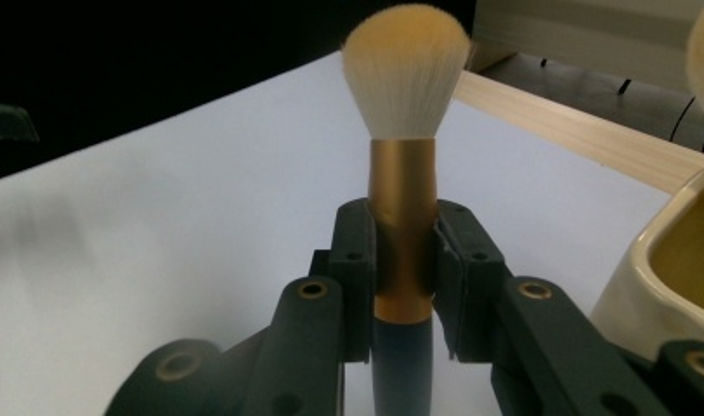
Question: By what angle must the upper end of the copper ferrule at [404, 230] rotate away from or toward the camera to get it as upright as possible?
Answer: turn it toward the camera by 31 degrees

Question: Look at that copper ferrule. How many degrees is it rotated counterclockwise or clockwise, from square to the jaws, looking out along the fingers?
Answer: counterclockwise by 3 degrees

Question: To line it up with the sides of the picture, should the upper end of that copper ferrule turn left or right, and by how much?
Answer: turn it right by 1 degree

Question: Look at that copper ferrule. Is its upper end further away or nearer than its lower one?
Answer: nearer

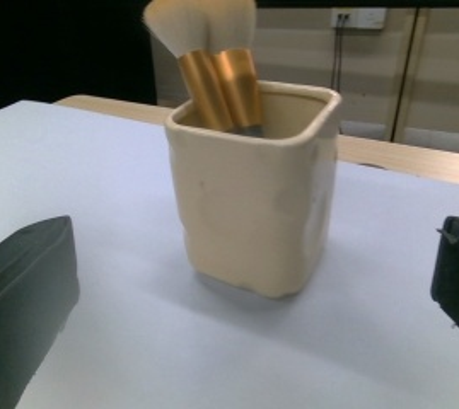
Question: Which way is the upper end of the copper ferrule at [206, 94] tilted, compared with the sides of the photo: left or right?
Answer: left

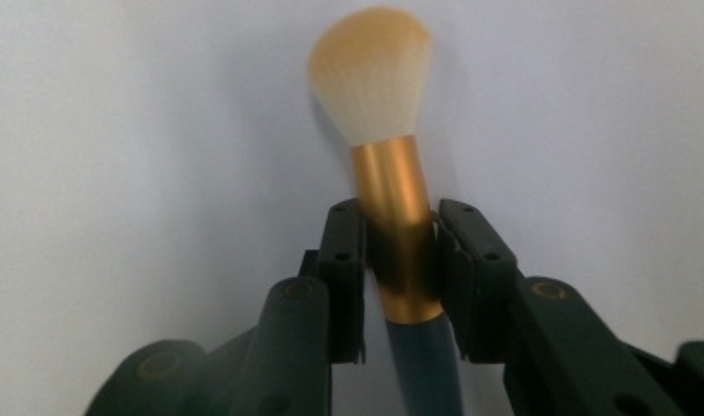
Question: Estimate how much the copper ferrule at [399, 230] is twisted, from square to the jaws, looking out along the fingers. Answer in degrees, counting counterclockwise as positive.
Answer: 11

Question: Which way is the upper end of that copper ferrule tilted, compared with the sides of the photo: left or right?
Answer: left

